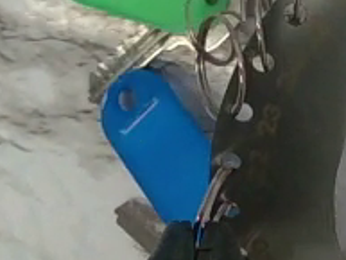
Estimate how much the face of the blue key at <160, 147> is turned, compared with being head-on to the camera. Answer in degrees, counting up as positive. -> 0
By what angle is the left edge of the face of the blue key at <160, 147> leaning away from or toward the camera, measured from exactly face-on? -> 23 degrees away from the camera
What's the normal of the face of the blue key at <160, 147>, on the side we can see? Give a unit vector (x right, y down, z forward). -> (-0.37, -0.03, -0.93)
